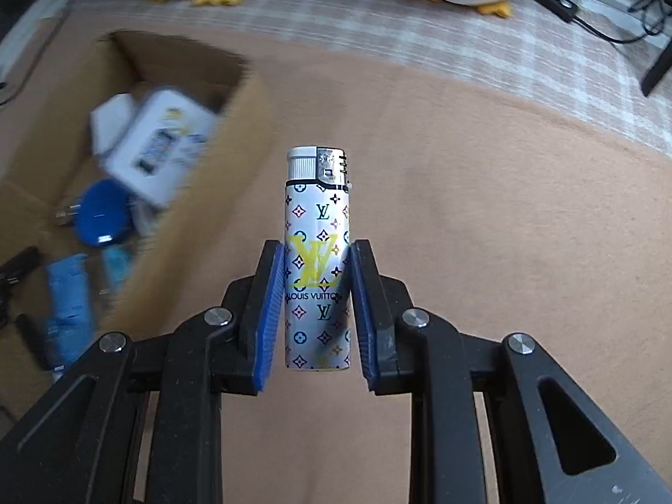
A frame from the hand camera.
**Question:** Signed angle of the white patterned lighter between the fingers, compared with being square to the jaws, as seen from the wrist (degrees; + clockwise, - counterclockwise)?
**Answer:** -1

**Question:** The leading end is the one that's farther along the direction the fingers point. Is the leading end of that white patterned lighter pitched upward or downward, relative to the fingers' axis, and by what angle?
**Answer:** 56° upward.

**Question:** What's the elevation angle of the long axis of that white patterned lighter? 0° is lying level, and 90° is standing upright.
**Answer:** 8°.

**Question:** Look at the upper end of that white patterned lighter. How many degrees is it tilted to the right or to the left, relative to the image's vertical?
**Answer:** 0°.

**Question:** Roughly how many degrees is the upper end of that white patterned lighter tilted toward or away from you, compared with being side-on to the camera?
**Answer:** 3° away from me.

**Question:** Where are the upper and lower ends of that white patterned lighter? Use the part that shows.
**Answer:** (316,146) and (318,371)

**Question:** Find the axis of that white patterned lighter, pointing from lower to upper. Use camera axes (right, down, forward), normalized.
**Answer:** x=-0.02, y=-1.00, z=0.07

